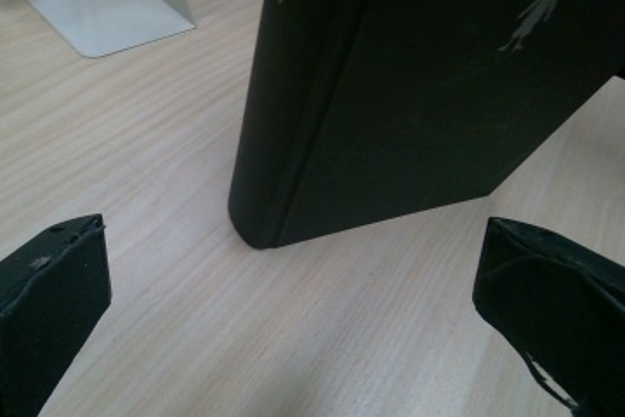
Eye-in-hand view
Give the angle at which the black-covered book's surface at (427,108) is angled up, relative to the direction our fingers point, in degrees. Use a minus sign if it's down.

-36

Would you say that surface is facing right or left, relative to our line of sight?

right

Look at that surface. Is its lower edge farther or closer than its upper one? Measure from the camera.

farther

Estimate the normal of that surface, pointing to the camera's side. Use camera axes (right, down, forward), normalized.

[0.43, 0.77, -0.48]

